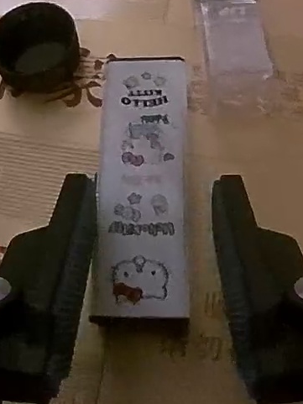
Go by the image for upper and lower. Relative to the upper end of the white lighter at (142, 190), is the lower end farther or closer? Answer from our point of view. closer
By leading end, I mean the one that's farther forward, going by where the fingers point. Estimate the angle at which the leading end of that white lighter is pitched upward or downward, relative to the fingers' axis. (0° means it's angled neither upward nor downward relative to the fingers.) 39 degrees up
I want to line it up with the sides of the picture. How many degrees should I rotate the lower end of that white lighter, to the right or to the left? 0 degrees
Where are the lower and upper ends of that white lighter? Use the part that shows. (143, 323) and (142, 56)
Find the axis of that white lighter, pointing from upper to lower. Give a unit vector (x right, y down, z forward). x=0.01, y=0.94, z=-0.34
